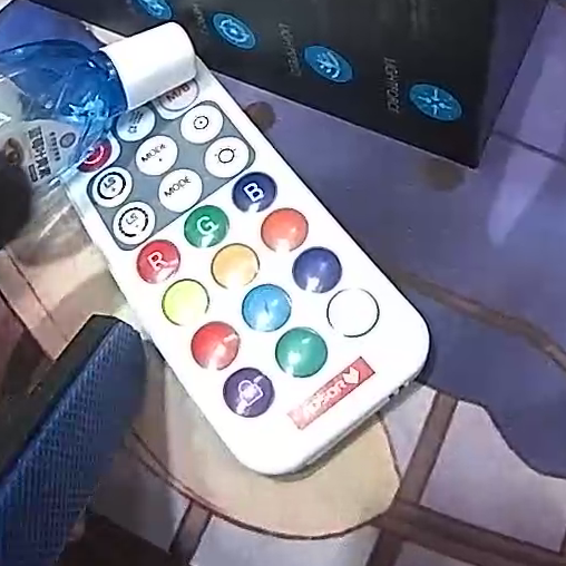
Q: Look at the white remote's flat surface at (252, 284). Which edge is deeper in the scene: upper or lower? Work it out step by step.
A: Normal (right, down, forward): (-0.21, -0.29, -0.93)
Result: Upper.
